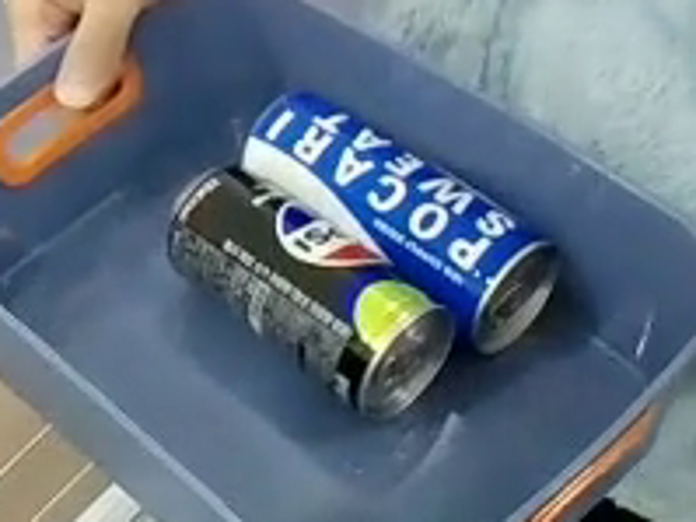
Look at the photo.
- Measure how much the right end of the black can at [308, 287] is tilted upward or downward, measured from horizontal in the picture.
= 36 degrees down
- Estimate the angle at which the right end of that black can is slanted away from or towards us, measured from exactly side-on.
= 28 degrees towards
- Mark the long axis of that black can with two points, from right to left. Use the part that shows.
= [434, 380] and [180, 198]
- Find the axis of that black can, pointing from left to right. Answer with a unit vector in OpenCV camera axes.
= x=0.72, y=0.52, z=-0.46
